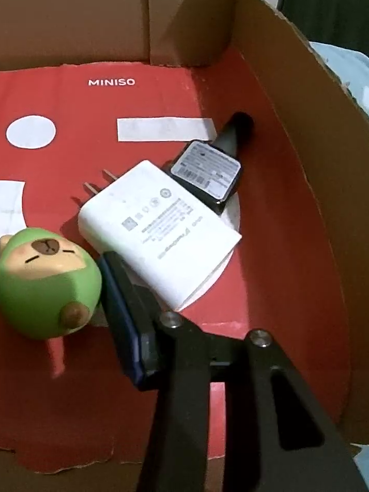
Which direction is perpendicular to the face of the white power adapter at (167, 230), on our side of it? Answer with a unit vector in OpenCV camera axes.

x=0.20, y=-0.44, z=-0.87

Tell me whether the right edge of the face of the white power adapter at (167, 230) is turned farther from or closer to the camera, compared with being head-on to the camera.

Farther

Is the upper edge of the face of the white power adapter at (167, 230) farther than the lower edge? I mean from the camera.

Yes

